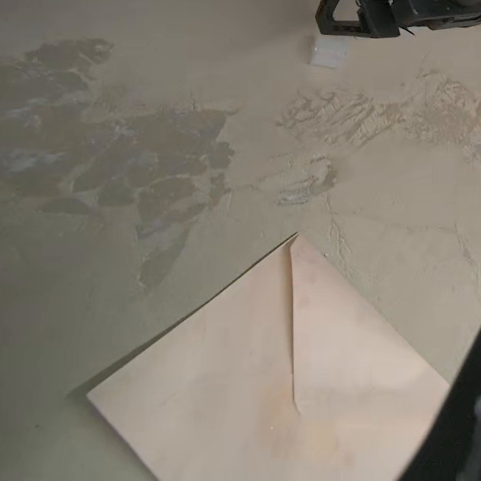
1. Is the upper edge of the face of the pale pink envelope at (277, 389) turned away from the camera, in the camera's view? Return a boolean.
True
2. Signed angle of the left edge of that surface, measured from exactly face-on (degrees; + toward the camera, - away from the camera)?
6
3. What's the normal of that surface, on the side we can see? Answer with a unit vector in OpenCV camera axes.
[0.05, -0.40, -0.92]
